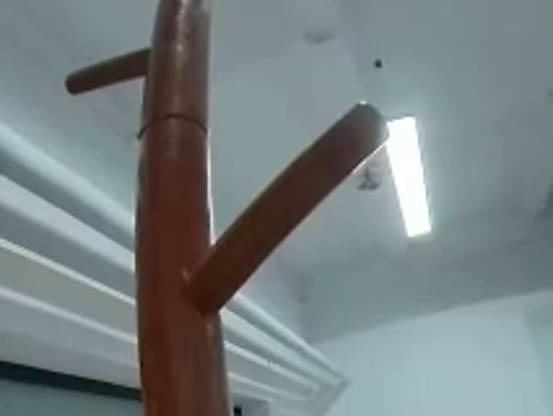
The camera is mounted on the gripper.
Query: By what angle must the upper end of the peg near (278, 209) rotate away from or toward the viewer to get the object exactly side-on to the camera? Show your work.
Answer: Ends: upper (379, 115); lower (190, 307)
Axis, lower to upper (right, down, forward): x=0.70, y=-0.71, z=0.06
Result: Turn it 4° toward the viewer.
